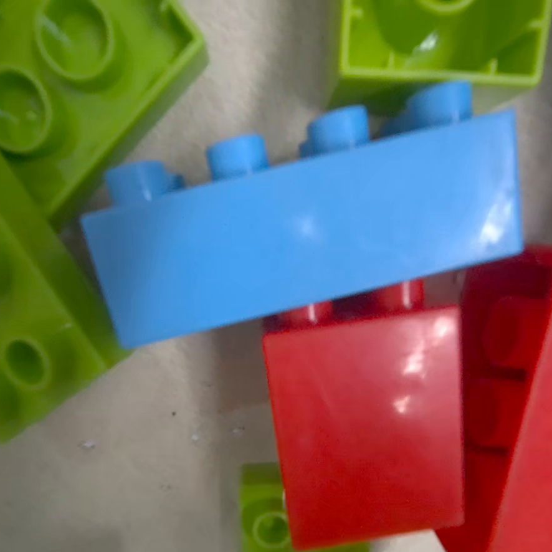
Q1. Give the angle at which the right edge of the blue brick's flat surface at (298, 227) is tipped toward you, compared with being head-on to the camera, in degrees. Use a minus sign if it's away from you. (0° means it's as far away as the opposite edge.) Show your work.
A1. Normal (right, down, forward): x=0.01, y=0.10, z=-0.99
Result: -4

